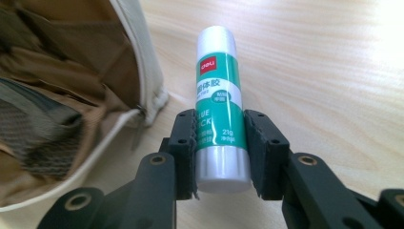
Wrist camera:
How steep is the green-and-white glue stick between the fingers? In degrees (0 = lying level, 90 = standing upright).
2 deg
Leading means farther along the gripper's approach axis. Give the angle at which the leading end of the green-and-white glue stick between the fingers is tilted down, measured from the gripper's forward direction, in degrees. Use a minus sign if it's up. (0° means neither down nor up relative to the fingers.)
-40
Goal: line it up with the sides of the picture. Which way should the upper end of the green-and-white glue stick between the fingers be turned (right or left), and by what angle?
Turn it right by 4 deg
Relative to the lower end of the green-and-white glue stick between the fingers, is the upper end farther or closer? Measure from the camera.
Farther
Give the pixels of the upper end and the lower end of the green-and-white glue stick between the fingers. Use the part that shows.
[213, 26] and [224, 192]
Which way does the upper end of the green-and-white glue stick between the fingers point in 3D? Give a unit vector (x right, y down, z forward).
(-0.02, -0.85, 0.53)
